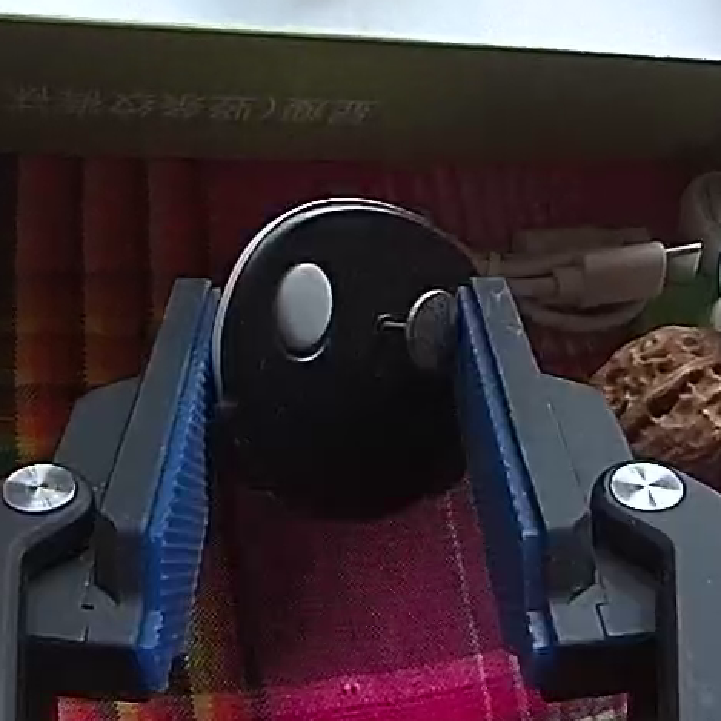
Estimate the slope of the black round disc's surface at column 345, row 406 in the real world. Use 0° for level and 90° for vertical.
29°
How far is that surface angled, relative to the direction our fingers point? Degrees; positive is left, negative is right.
-20
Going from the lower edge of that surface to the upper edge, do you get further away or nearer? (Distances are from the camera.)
nearer
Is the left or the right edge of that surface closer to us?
left
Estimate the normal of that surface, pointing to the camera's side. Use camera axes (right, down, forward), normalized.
x=0.35, y=0.19, z=-0.92
